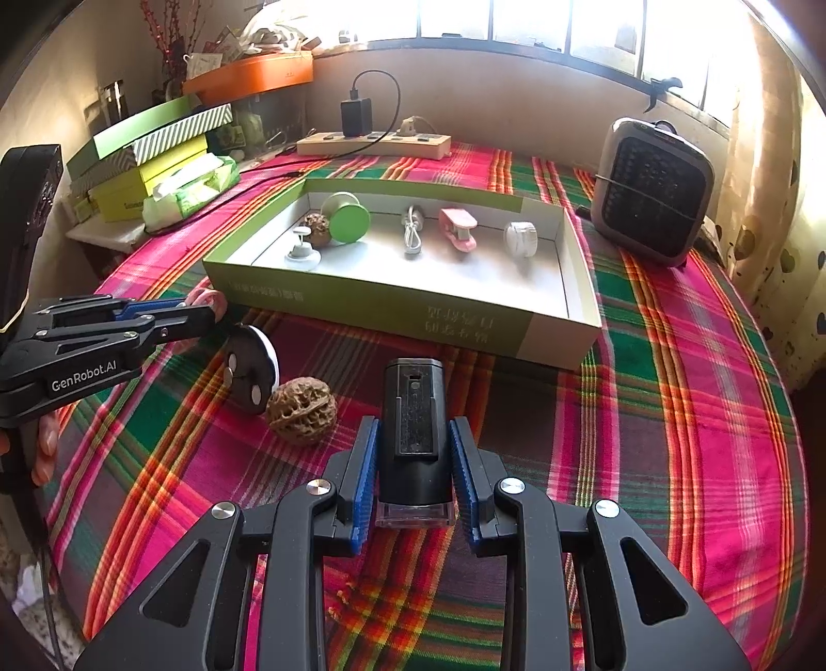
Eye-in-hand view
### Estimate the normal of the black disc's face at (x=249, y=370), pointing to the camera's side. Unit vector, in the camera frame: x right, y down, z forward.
x=-0.46, y=0.01, z=-0.89

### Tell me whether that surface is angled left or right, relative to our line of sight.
left

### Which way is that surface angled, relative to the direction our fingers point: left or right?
left

